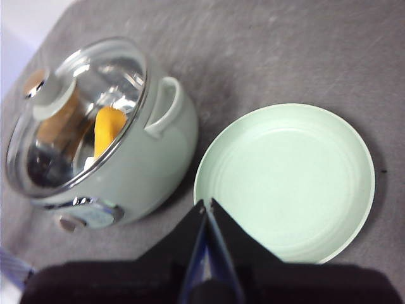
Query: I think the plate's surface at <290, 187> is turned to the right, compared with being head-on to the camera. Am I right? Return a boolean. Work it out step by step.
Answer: Normal (right, down, forward): x=-0.48, y=-0.42, z=-0.77
Result: false
